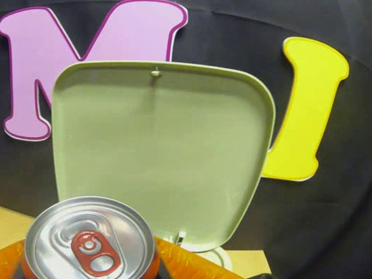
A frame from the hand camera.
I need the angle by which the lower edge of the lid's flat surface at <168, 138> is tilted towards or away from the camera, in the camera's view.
15 degrees away from the camera.
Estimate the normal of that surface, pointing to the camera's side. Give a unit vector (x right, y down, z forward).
[-0.05, 0.25, -0.97]
